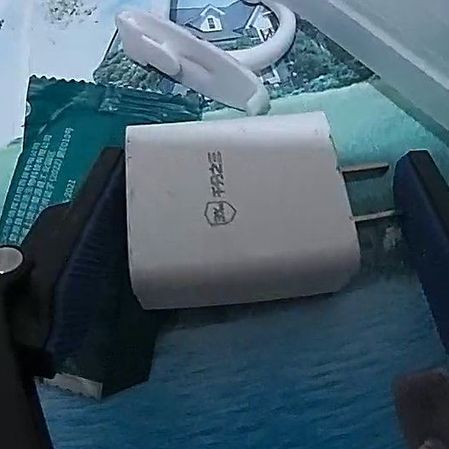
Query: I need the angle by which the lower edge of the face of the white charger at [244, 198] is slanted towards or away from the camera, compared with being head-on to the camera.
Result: Towards the camera by 23 degrees.
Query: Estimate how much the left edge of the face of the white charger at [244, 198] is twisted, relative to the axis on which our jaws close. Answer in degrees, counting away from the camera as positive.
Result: 2
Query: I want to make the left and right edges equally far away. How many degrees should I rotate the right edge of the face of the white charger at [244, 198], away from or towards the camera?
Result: Turn it away from the camera by 3 degrees.
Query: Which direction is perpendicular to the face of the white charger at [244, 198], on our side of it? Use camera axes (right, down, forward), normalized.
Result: x=-0.08, y=-0.34, z=-0.94
